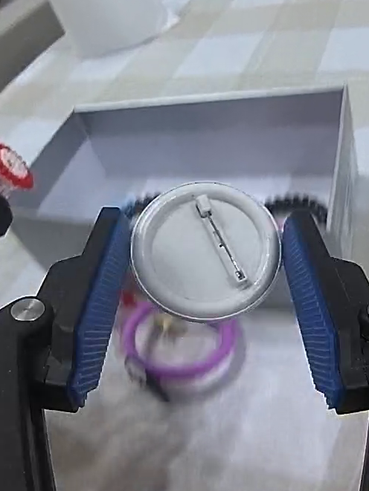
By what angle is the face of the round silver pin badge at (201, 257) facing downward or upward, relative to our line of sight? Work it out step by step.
Normal (right, down, forward): [-0.02, -0.35, -0.94]
Result: Upward by 19°
